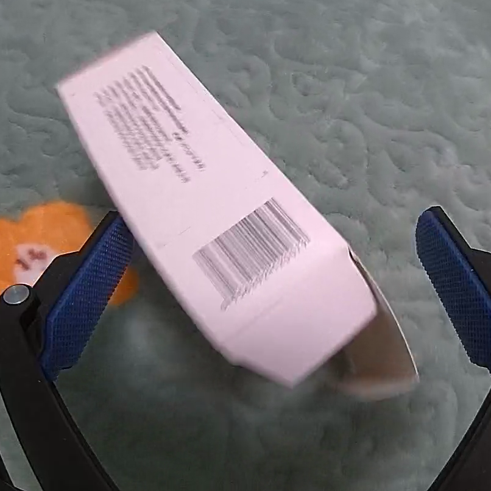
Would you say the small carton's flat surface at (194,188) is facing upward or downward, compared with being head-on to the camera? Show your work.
Normal (right, down, forward): (-0.02, -0.23, -0.97)
Result: upward

